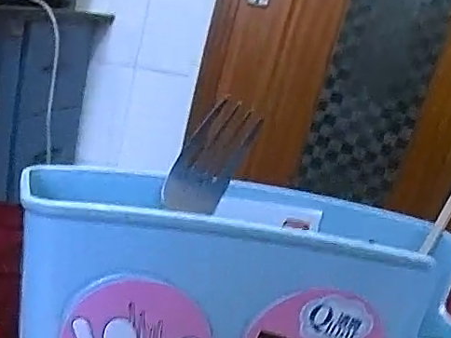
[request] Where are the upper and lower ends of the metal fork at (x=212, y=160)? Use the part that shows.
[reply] (x=245, y=106) and (x=179, y=215)
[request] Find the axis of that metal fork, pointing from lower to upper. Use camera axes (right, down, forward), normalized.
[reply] x=0.50, y=-0.86, z=-0.08
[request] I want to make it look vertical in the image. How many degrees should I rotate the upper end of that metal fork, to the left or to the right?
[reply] Turn it left by 31 degrees.
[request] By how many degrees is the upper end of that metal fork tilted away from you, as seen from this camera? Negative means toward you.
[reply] -5
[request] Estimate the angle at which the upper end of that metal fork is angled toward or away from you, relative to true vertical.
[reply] Away by 8 degrees.
